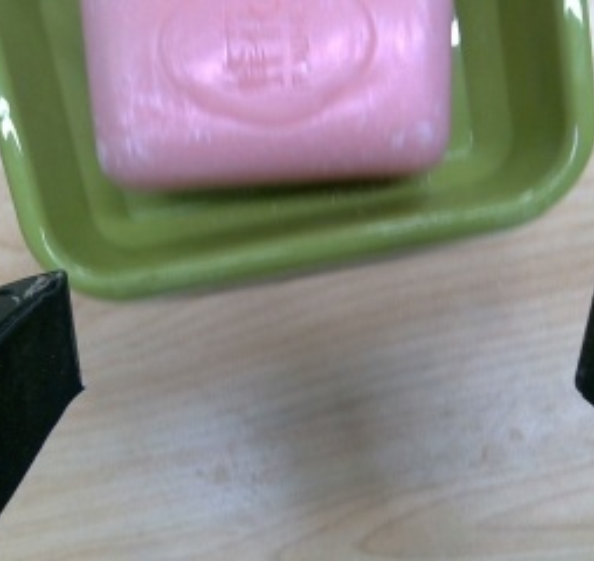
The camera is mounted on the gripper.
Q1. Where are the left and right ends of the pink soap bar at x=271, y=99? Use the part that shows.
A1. x=89, y=94 and x=452, y=104

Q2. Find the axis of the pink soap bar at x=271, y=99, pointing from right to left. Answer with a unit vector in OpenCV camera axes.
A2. x=-1.00, y=-0.04, z=-0.02

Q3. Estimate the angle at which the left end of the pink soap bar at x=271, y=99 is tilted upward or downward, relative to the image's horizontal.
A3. 2° up

